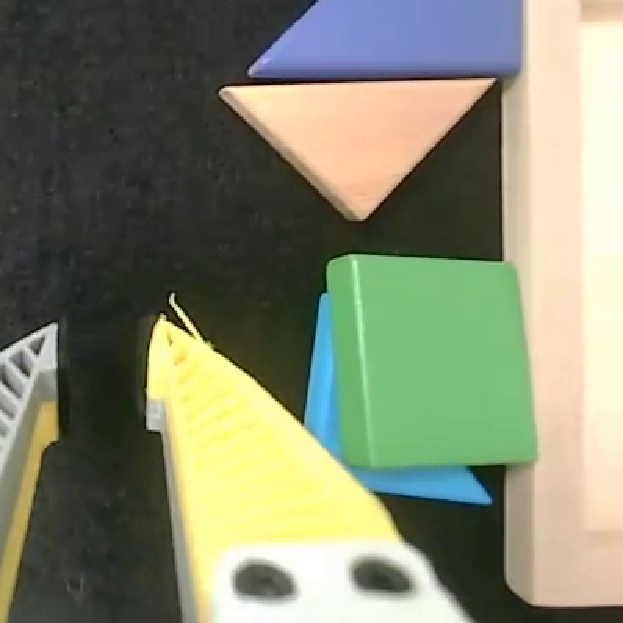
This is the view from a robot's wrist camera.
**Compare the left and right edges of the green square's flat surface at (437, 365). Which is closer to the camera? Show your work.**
Normal (right, down, forward): [0.46, -0.04, -0.89]
Result: Left.

